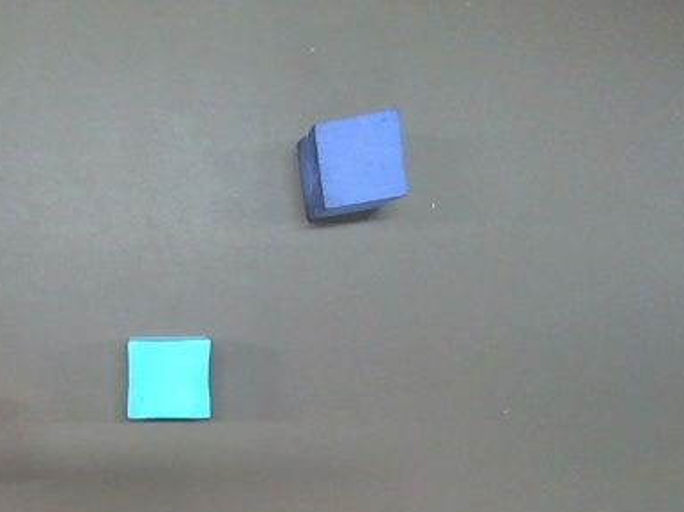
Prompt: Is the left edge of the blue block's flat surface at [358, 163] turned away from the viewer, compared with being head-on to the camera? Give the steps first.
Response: Normal (right, down, forward): [0.21, -0.05, -0.98]
Result: no

